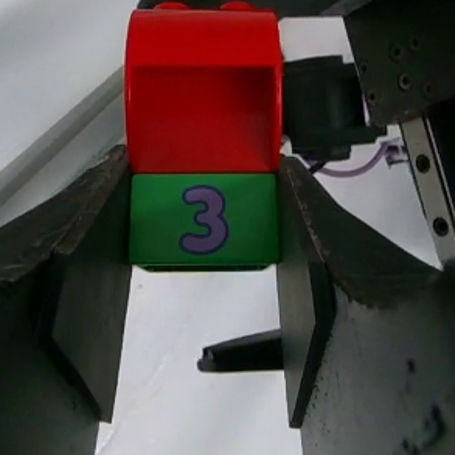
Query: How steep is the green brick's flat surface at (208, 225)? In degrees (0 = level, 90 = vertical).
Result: 51°.
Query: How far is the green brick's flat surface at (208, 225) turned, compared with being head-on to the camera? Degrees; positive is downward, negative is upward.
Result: -1
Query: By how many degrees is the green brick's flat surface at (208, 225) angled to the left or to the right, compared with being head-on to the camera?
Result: 0°.
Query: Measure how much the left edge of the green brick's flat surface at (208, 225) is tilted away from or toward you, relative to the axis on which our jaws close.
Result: Toward by 2°.
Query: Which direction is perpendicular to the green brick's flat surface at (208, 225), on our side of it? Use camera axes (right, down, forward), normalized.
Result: [0.03, -0.01, -1.00]
